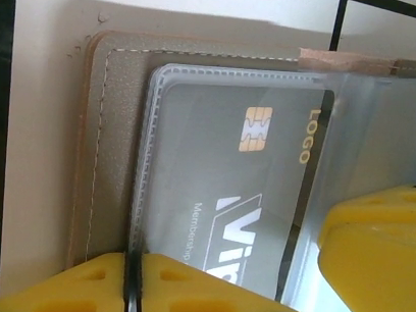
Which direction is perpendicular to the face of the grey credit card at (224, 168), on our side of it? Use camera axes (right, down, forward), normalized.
x=0.61, y=0.30, z=-0.73

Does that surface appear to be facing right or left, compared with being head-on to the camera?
Right

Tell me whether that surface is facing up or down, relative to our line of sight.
Down

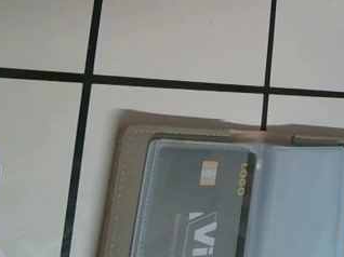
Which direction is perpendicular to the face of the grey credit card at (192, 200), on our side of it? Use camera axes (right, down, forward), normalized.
x=0.44, y=0.19, z=-0.88

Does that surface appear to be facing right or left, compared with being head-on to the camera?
Right

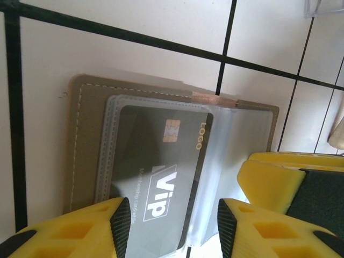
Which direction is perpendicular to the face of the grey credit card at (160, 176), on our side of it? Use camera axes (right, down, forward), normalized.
x=0.58, y=0.28, z=-0.77

